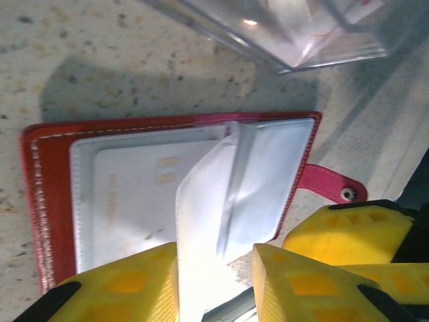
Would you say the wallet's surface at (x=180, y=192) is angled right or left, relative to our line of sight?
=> right
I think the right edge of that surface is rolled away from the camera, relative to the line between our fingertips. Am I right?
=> yes
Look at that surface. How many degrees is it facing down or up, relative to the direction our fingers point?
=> 7 deg down
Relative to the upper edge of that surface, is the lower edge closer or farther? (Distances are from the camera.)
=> farther
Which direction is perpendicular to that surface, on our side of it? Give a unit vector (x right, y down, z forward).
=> [0.60, 0.45, -0.66]
